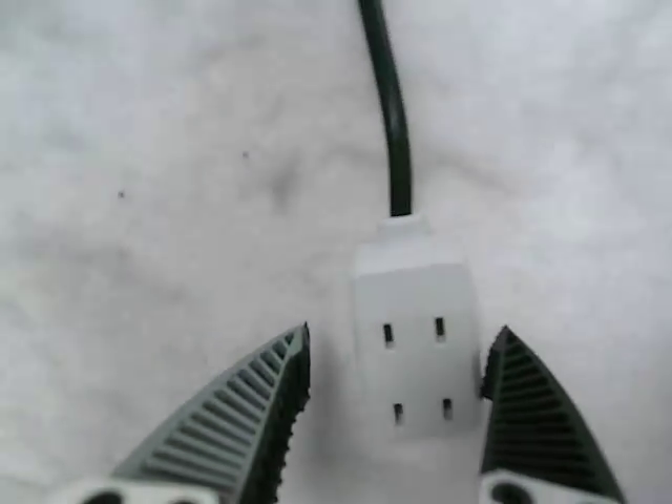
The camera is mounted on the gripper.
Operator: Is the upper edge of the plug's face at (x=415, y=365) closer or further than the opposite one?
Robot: Closer.
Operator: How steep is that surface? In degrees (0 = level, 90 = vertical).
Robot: 5°.
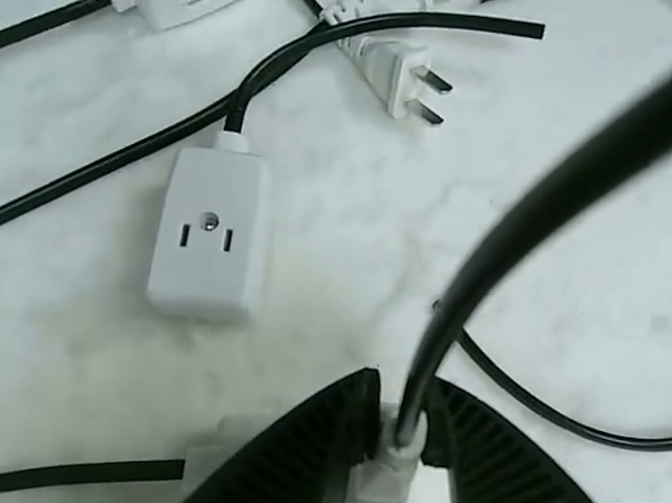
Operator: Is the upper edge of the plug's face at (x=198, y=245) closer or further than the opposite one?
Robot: Further.
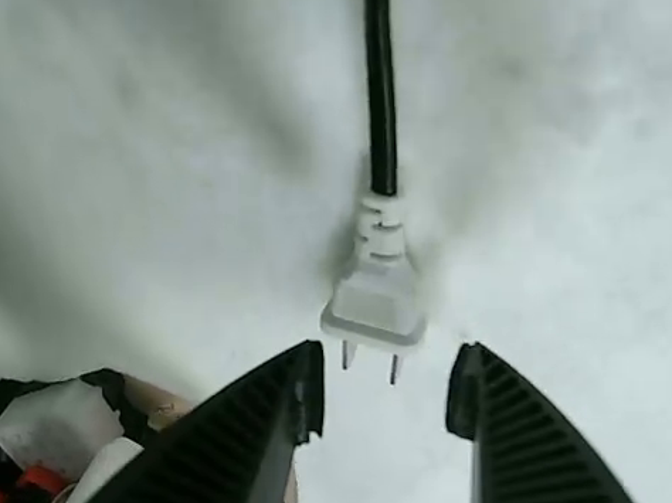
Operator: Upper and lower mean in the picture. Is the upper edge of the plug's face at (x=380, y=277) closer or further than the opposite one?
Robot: Closer.
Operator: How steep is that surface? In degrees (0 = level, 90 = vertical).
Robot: 22°.
